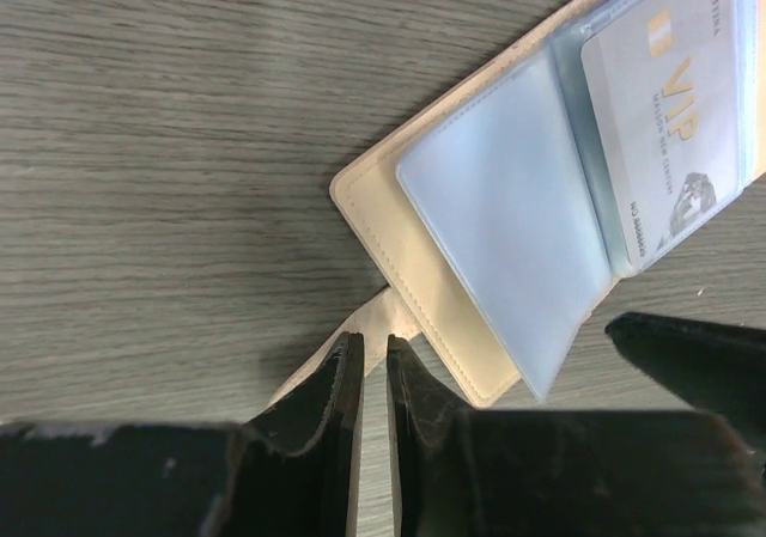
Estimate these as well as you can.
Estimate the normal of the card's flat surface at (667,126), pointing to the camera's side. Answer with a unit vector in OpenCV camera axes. [0.37, 0.35, -0.86]
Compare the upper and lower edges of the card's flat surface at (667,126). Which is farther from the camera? Lower
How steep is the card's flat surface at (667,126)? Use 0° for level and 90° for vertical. 2 deg
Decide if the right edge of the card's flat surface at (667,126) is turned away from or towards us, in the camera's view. Away
